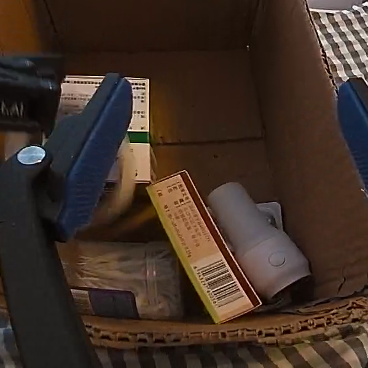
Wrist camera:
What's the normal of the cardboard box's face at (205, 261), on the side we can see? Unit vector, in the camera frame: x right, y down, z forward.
(-0.05, -0.27, -0.96)
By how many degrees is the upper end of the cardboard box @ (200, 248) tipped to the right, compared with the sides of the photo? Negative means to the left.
-28
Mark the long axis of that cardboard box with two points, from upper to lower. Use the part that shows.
(166, 177) and (239, 316)
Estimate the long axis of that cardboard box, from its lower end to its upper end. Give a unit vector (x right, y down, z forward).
(-0.39, -0.88, 0.27)
